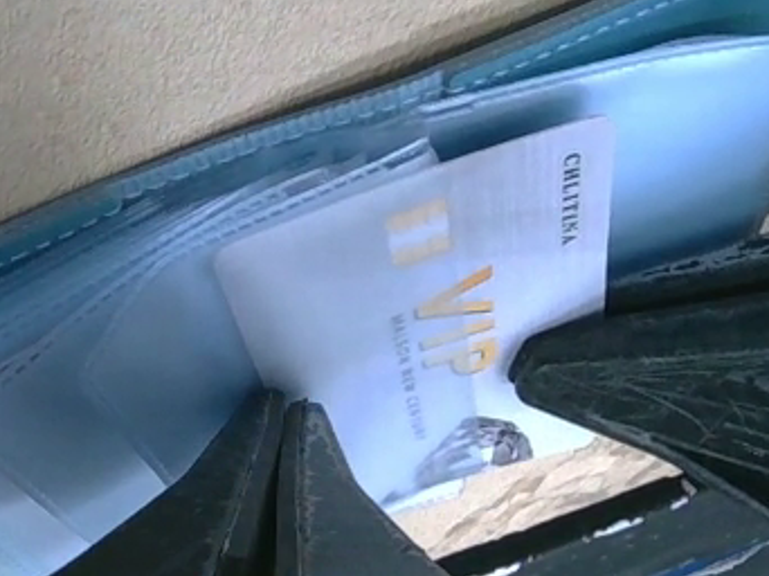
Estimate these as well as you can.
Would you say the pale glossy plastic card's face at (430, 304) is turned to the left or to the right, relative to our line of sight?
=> right
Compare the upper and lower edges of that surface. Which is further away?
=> lower
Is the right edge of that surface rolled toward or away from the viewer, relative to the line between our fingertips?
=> away
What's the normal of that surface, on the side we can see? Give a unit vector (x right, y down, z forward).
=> [0.36, 0.69, -0.63]
